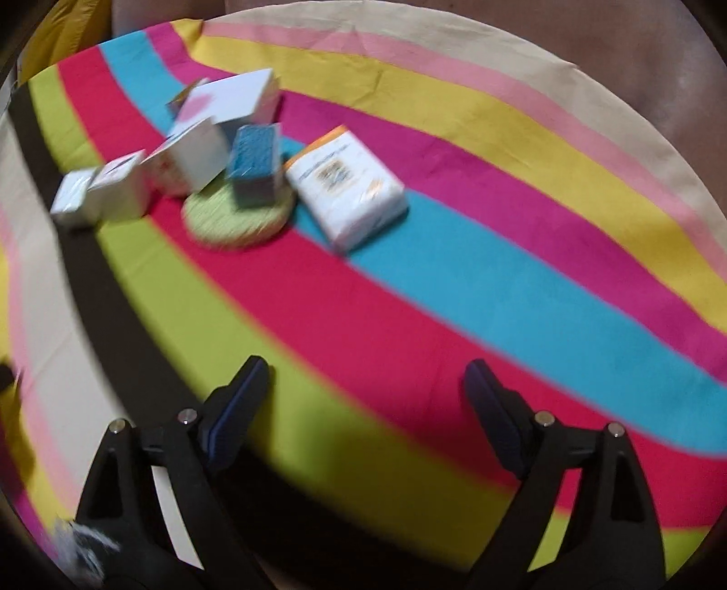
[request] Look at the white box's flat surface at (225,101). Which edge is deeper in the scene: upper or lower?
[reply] the upper edge
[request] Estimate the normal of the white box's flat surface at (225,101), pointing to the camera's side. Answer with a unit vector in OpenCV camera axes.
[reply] (-0.05, -0.17, -0.98)
